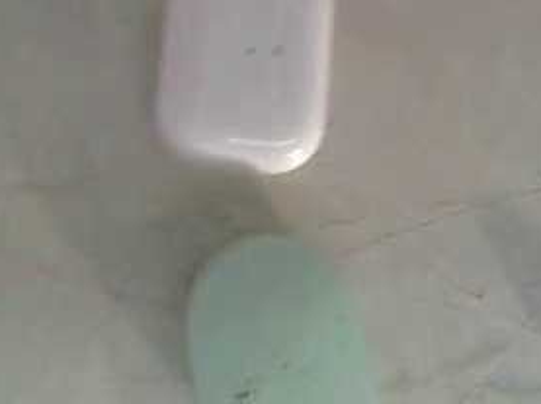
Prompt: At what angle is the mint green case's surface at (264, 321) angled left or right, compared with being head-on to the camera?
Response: Right by 7°

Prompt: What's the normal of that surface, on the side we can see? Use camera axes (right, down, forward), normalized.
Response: [0.13, -0.21, -0.97]

